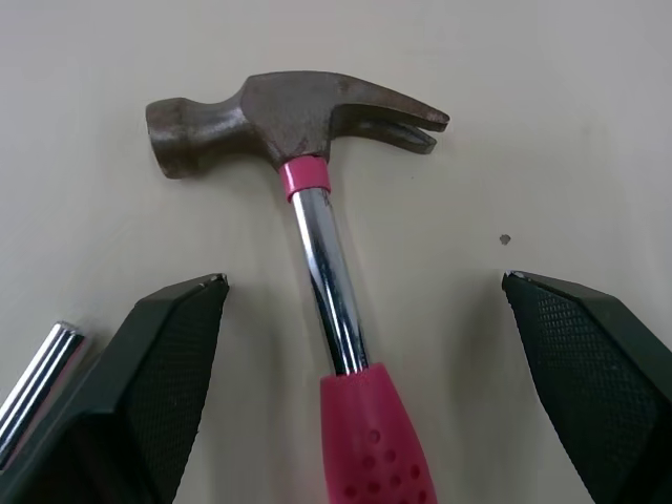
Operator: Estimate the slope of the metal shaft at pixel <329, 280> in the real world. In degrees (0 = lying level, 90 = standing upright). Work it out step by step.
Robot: Ends: upper <305, 189>; lower <354, 372>
Axis, lower to upper (right, down, forward): (-0.26, -0.94, 0.23)
Up: (0.04, -0.29, -0.96)
Result: 3°
